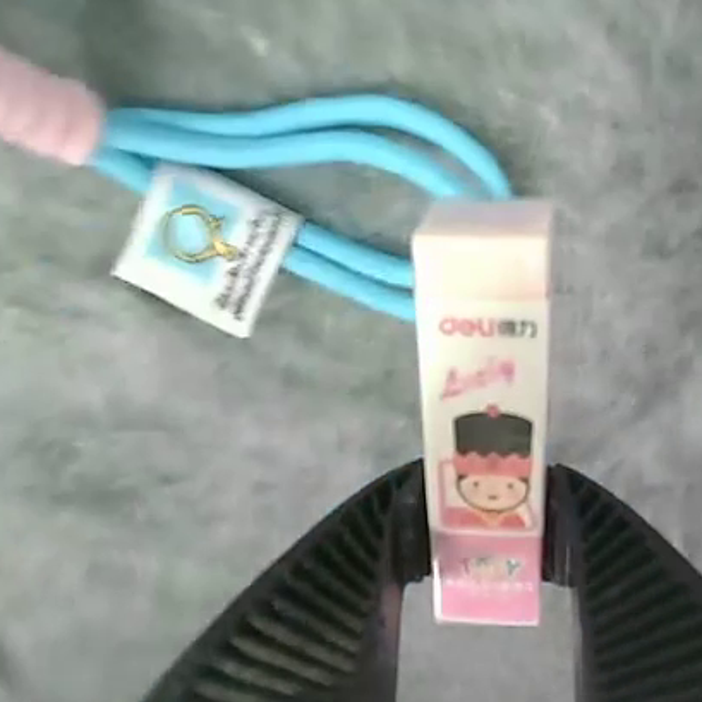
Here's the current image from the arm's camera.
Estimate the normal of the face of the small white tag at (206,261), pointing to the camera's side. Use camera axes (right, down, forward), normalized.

x=-0.26, y=0.35, z=-0.90

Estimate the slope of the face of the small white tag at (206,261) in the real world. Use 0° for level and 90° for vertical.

6 degrees.

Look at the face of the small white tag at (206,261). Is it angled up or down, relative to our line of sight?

Down.

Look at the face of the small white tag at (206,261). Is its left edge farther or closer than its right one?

Farther.

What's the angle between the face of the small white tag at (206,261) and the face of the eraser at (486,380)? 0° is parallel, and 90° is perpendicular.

8 degrees.

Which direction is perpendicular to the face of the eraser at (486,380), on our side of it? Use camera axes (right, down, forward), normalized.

x=-0.31, y=0.46, z=-0.83

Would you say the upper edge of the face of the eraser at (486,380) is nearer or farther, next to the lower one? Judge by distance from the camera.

Nearer.

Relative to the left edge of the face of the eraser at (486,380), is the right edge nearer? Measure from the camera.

Yep.

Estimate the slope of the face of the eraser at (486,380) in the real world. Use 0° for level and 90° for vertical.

3 degrees.

